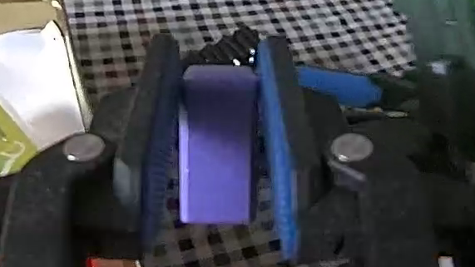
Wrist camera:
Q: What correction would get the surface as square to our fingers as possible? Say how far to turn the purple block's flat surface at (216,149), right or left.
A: Turn it 1° left
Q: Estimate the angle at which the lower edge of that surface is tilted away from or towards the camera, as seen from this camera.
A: 18° away from the camera
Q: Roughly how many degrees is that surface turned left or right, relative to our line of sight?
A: 1° right
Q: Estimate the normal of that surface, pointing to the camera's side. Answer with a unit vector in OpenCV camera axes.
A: x=0.06, y=0.27, z=-0.96
